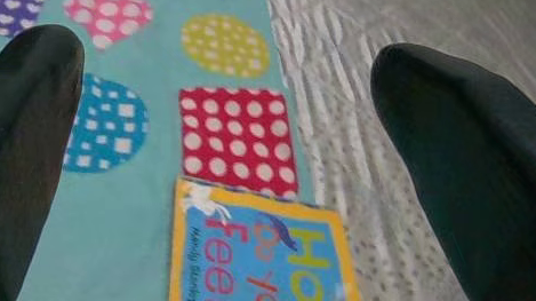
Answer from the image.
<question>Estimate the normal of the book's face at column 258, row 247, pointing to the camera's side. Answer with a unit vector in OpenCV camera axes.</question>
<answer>(0.42, -0.58, -0.70)</answer>
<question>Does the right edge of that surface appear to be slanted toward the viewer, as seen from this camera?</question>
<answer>No.</answer>
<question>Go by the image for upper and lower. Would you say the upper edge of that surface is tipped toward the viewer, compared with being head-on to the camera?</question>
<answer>No.</answer>
